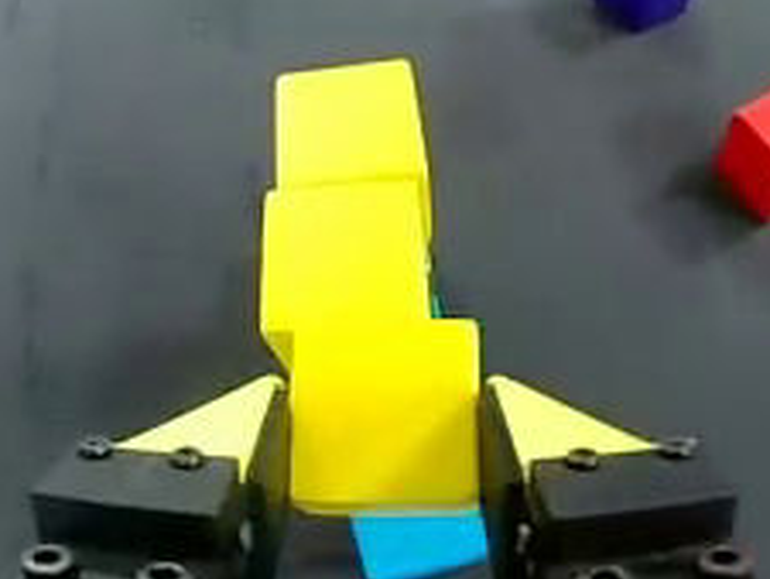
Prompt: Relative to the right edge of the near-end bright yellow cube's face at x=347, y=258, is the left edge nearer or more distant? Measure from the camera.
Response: more distant

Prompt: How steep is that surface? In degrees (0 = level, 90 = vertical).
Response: 1°

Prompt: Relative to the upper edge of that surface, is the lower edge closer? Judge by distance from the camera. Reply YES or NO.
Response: YES

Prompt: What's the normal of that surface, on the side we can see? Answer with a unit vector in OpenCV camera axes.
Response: x=-0.09, y=-0.41, z=-0.91

